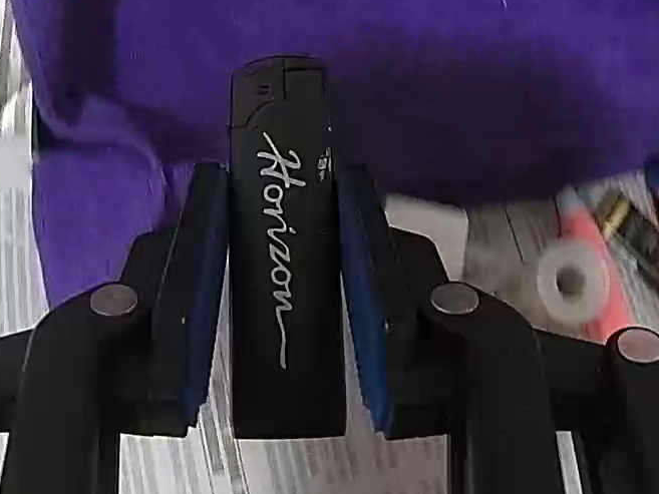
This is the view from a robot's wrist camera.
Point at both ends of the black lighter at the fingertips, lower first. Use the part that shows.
(292, 438) and (278, 57)

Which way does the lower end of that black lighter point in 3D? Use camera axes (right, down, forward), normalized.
[0.06, 0.98, -0.18]

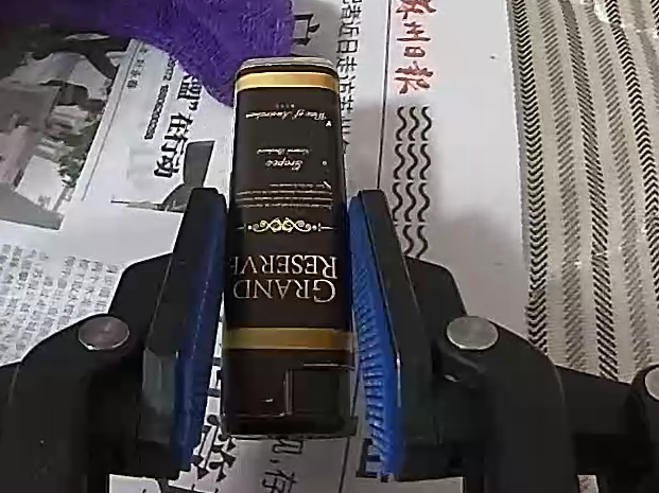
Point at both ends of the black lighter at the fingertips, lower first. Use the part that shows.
(284, 437) and (288, 56)

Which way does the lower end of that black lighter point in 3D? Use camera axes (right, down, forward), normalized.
[0.02, 0.93, -0.37]

